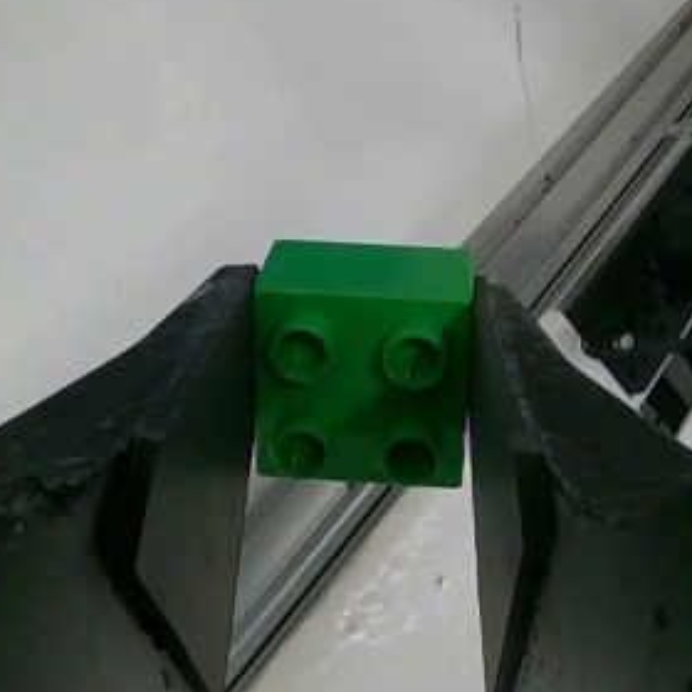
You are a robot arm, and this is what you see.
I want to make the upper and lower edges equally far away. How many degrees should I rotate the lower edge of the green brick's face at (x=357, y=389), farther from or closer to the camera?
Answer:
turn it 31° closer to the camera
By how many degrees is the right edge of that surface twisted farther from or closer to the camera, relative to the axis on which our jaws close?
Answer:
1° closer
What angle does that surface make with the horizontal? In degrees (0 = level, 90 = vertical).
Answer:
48°
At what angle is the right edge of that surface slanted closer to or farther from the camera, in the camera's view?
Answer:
5° closer
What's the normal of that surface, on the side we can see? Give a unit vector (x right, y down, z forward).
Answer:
x=-0.08, y=0.47, z=-0.88
